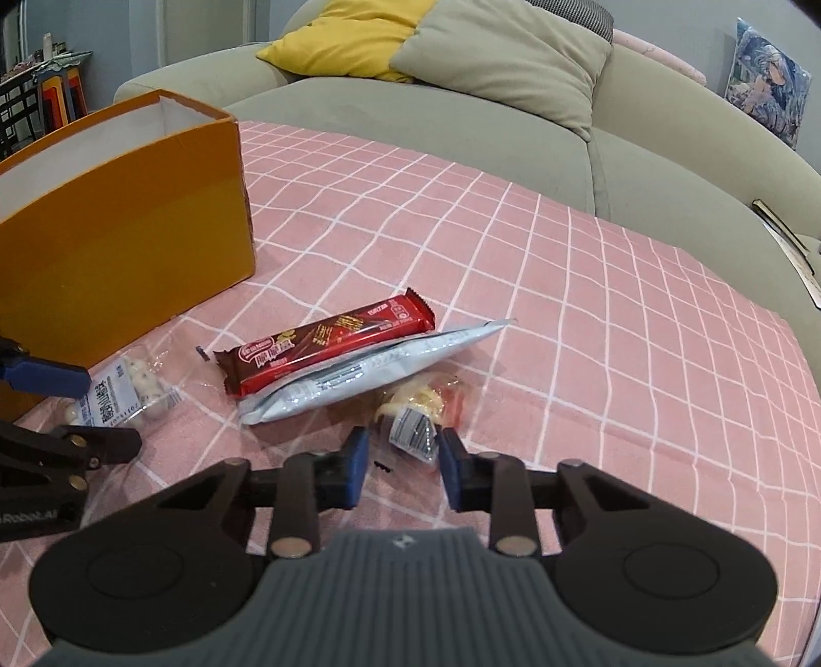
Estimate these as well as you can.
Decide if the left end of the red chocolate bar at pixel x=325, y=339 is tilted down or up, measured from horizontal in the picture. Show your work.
Ends: left x=221, y=378; right x=430, y=301
Result: down
